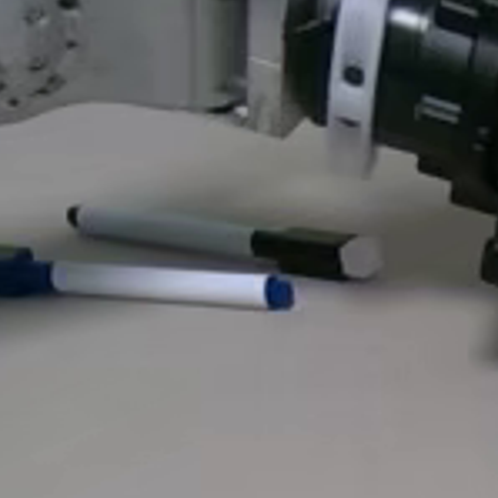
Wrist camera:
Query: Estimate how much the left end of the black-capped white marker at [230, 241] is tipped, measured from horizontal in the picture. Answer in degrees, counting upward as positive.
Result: 9
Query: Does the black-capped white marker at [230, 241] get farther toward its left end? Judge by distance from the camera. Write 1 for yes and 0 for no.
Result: 1
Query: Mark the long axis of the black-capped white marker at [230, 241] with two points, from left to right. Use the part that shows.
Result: [68, 216] and [379, 263]
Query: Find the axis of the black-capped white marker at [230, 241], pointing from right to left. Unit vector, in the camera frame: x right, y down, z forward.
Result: x=-0.78, y=-0.07, z=0.62
